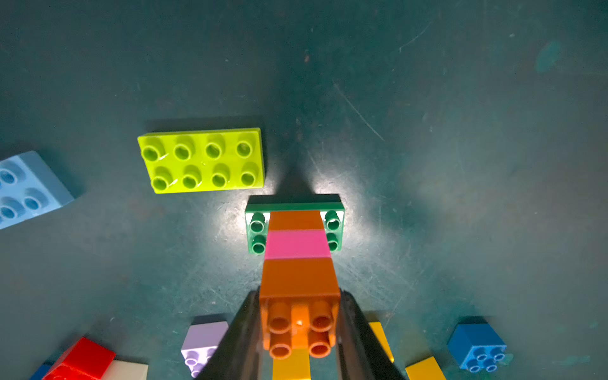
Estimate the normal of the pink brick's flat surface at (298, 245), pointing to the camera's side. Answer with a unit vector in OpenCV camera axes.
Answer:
[0.03, -0.89, -0.45]
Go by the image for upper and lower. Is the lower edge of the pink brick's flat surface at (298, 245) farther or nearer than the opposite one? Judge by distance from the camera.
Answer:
Nearer
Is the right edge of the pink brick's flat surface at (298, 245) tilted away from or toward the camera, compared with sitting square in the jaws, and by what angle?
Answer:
2 degrees away
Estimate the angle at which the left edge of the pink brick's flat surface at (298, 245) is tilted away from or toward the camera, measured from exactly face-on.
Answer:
1 degree toward
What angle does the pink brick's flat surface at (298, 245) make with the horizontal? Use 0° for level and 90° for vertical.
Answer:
89 degrees
